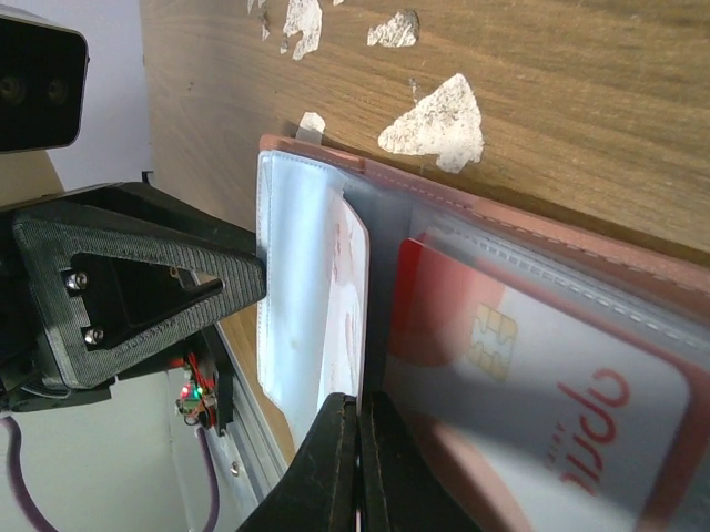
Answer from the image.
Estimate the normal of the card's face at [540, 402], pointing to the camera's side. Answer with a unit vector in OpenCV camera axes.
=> (-0.84, 0.12, -0.53)
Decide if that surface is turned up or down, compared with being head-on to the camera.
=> Down
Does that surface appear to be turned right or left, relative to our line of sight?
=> Left
